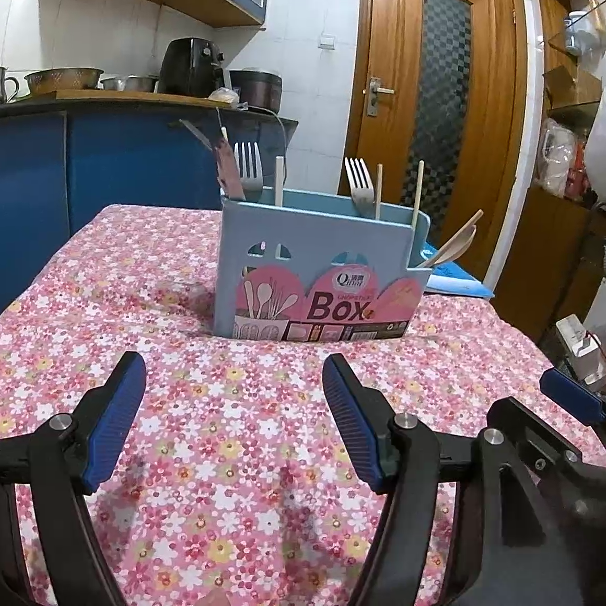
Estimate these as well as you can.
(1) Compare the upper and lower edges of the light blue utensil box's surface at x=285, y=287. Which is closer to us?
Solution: Upper
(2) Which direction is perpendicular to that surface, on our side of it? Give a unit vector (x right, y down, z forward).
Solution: [0.14, 0.54, -0.83]
